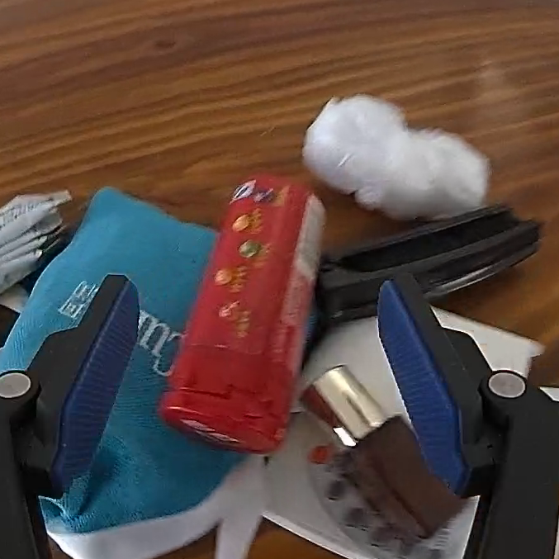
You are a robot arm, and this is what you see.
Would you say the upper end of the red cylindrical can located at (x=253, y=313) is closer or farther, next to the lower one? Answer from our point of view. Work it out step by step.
Ends: upper (x=286, y=180); lower (x=217, y=445)
Axis, lower to upper (right, down, forward): x=0.18, y=-0.79, z=0.59
Result: Farther

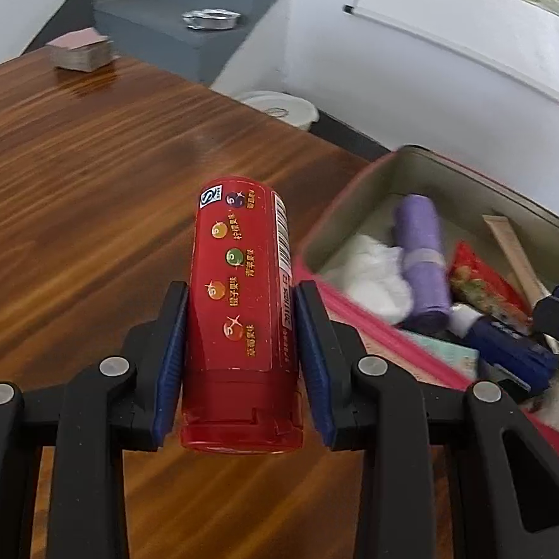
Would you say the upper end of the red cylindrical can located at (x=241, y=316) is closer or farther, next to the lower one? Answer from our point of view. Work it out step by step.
Ends: upper (x=243, y=177); lower (x=239, y=453)
Axis, lower to upper (right, down, forward): x=-0.04, y=-0.90, z=0.44
Result: Farther

